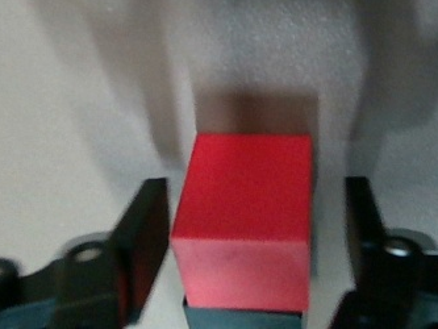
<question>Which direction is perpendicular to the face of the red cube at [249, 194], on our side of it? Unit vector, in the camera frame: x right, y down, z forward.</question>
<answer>[-0.08, -0.64, -0.76]</answer>
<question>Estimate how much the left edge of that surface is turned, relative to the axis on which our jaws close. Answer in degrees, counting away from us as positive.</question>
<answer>-1</answer>
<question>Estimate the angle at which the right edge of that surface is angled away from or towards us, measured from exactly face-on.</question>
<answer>3° towards</answer>
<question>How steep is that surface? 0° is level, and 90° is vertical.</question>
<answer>89°</answer>
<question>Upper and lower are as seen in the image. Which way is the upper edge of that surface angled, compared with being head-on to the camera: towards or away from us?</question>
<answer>away</answer>
